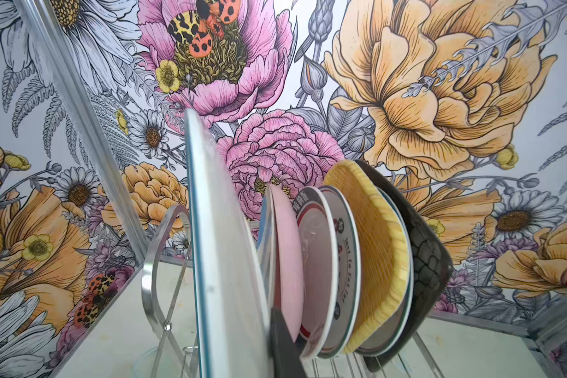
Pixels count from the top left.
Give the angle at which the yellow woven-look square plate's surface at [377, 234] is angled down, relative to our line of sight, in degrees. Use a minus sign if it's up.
-3
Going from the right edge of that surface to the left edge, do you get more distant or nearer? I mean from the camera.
more distant
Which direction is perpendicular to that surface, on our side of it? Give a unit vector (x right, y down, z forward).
x=-0.98, y=-0.08, z=-0.18
